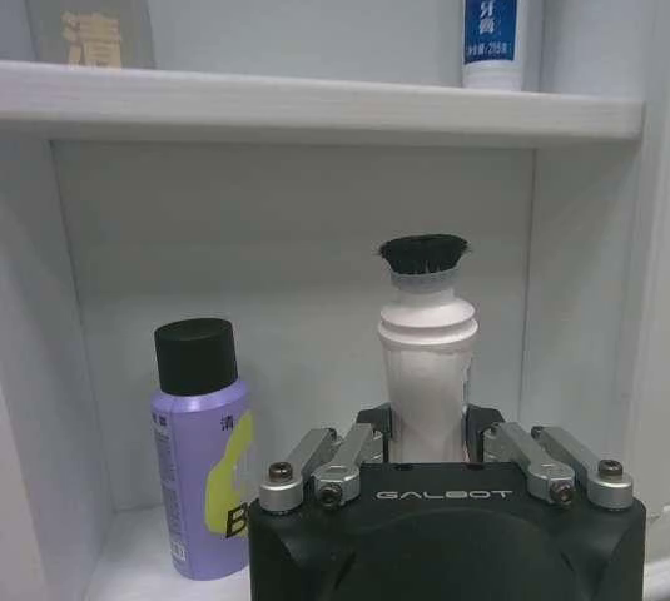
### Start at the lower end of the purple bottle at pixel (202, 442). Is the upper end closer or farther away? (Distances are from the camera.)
closer

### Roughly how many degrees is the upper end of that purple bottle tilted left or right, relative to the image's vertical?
5° left

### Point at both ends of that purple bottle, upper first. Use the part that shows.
(192, 319) and (213, 578)

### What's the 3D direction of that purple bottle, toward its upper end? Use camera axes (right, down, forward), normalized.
[-0.02, -0.99, -0.16]

